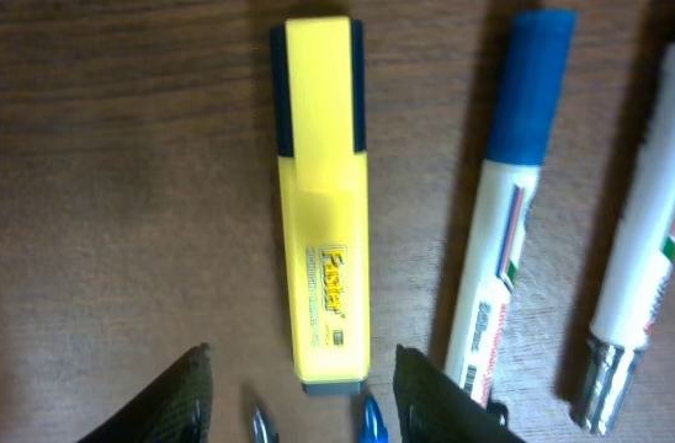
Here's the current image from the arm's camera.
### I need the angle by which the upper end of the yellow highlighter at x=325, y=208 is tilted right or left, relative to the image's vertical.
1 degree left.

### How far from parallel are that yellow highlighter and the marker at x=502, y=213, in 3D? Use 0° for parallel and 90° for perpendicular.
6 degrees.

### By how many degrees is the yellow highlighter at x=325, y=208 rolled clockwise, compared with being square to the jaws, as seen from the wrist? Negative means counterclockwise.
-3

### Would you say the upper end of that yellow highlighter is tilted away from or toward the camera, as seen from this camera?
Toward.

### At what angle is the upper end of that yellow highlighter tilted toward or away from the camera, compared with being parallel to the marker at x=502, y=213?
2 degrees toward.

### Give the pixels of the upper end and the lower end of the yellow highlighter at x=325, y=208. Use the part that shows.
x=321, y=17 and x=330, y=394

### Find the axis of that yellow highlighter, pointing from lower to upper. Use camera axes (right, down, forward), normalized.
[-0.01, -0.93, -0.36]

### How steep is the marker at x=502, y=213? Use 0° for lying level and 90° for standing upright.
0 degrees.

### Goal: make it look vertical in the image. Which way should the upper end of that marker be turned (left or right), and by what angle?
Turn it 13 degrees left.

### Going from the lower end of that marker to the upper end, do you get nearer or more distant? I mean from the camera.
Nearer.

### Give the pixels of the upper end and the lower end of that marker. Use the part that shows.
x=548, y=10 and x=459, y=397

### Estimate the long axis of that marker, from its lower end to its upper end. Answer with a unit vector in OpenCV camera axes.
[0.08, -0.94, -0.33]

